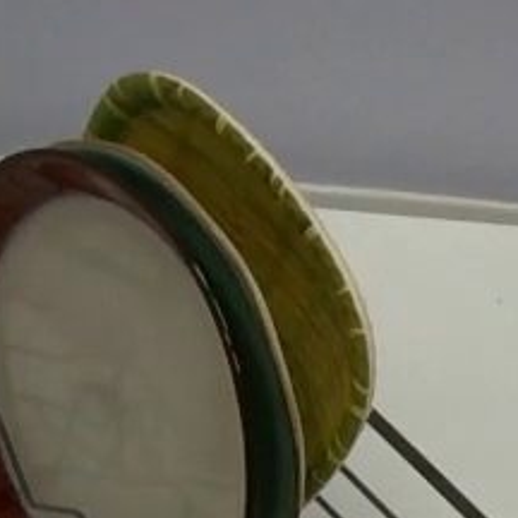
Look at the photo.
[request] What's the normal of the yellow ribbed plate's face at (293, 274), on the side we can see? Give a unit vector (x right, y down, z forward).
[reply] [-0.71, 0.12, -0.69]
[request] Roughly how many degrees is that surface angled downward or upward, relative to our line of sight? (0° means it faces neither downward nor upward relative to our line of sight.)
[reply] 11° down
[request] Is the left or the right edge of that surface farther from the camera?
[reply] Left
